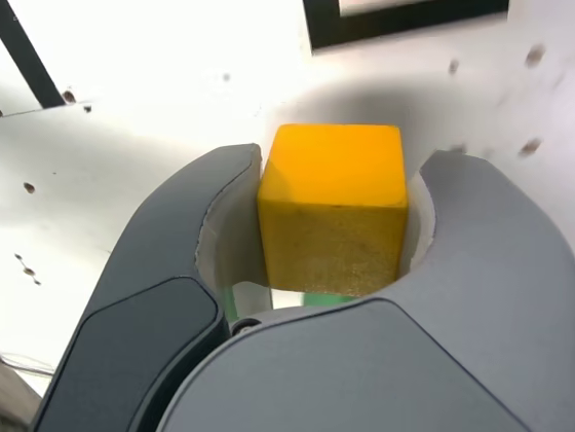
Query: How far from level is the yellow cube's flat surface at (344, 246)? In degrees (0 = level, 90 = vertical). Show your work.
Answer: Normal (right, down, forward): [-0.19, 0.62, -0.77]
Up: [-0.12, 0.65, -0.75]
Result: 4°.
